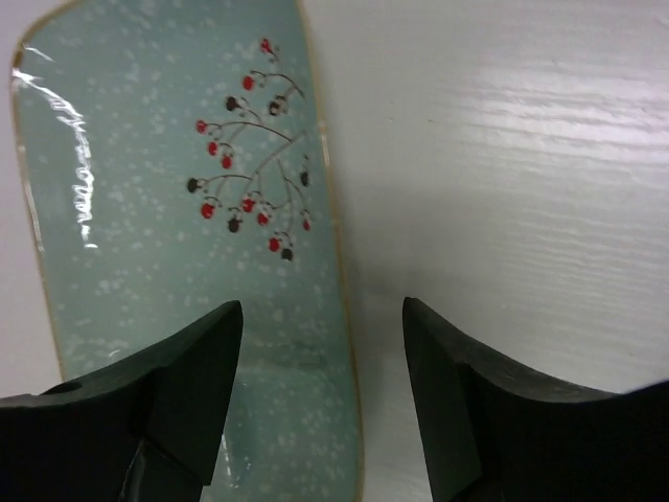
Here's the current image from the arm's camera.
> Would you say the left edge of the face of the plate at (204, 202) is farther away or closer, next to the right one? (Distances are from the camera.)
farther away
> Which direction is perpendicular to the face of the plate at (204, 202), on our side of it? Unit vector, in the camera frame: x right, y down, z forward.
x=-0.26, y=0.13, z=-0.96
